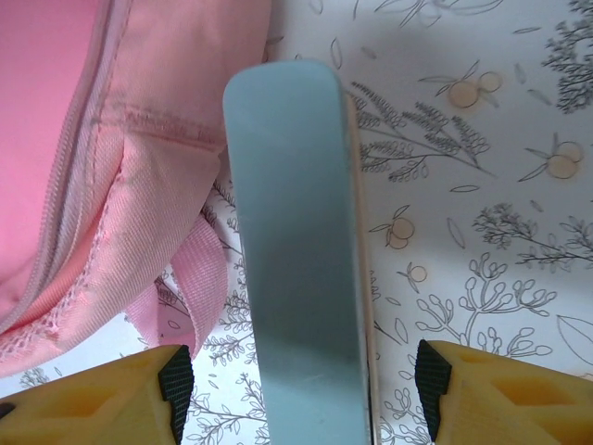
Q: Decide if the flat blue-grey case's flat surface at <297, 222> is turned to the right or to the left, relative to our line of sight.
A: To the left
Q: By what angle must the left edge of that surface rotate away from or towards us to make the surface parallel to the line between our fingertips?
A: Turn it towards us by 8 degrees
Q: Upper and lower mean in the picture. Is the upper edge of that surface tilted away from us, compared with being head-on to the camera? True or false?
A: False
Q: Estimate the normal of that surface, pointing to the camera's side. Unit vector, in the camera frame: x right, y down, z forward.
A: [-0.15, 0.15, -0.98]
